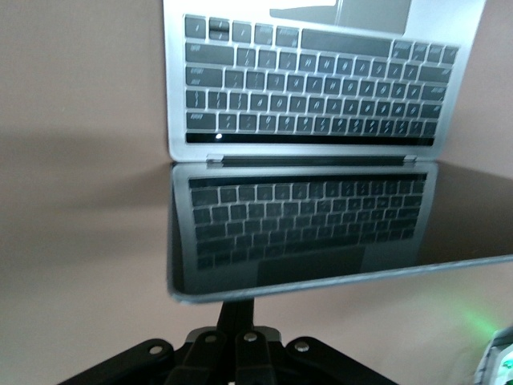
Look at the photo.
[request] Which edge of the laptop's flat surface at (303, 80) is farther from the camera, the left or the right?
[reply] right
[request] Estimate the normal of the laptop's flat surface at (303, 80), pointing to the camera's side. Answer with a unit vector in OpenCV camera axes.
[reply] x=0.25, y=0.38, z=-0.89
